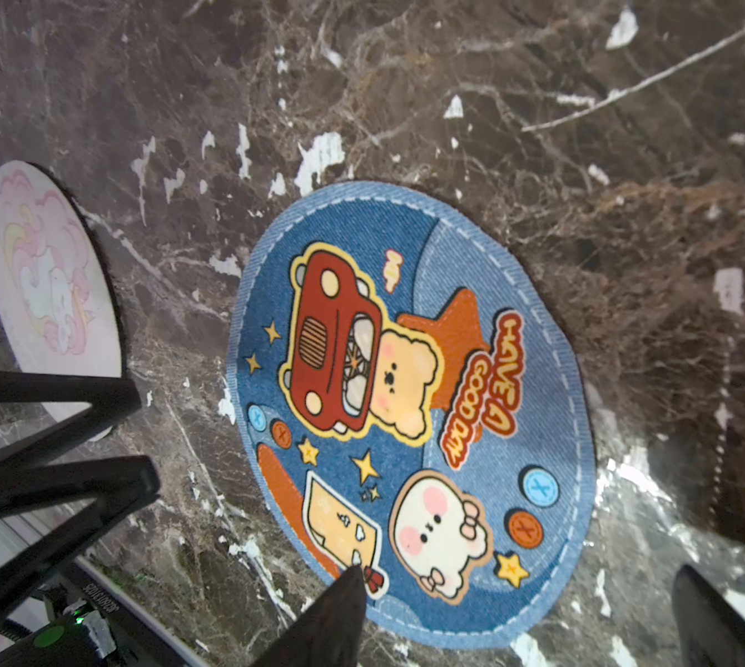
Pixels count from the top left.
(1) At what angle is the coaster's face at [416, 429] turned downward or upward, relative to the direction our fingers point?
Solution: 15° up
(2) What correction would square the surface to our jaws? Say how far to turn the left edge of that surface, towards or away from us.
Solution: Turn it 22° towards us
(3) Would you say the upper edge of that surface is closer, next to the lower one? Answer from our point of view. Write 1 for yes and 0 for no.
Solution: 1
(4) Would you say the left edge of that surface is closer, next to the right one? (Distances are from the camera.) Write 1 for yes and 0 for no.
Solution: 0
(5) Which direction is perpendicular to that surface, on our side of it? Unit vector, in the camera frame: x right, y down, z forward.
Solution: (-0.68, 0.18, -0.71)
